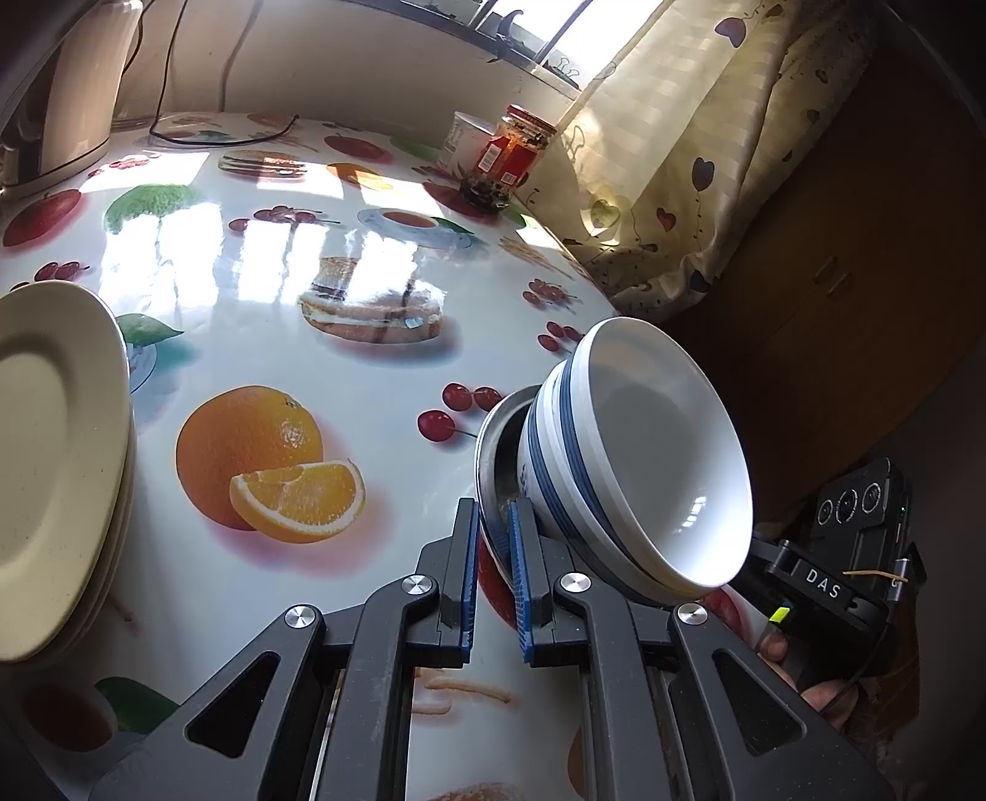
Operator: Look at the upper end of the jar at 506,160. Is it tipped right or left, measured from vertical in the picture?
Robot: Right
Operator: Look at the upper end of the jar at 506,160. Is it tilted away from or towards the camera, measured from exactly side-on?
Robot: Towards the camera
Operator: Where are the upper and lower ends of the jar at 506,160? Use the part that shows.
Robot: 536,115 and 477,205
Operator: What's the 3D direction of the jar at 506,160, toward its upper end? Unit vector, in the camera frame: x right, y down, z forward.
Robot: x=0.50, y=-0.59, z=-0.64
